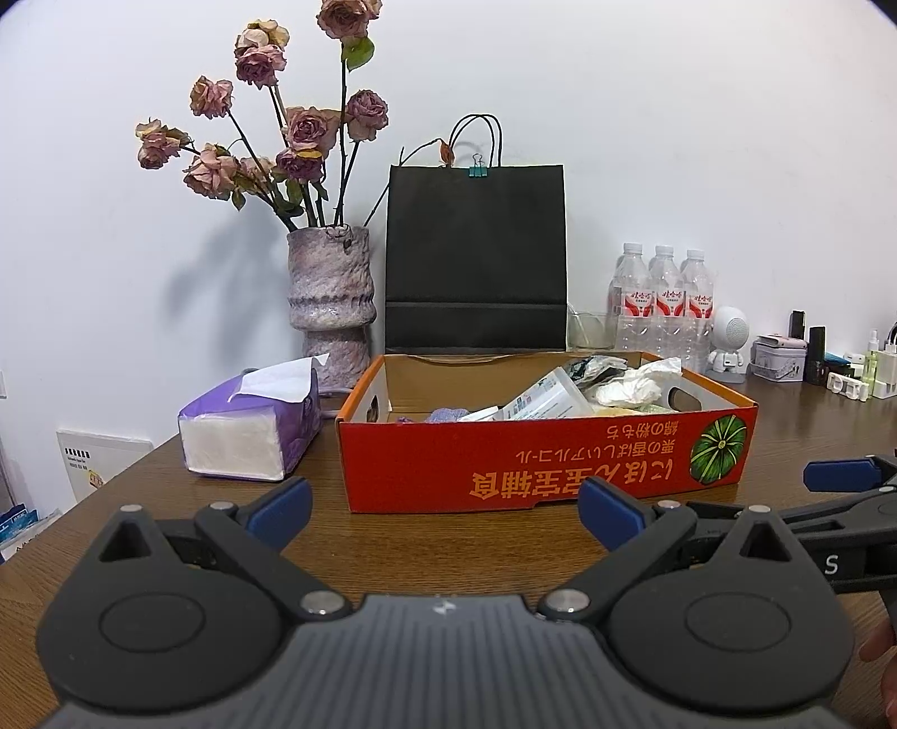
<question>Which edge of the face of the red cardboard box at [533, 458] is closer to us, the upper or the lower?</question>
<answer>Upper</answer>
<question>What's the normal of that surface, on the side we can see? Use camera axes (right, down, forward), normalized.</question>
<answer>[0.03, 0.26, -0.97]</answer>
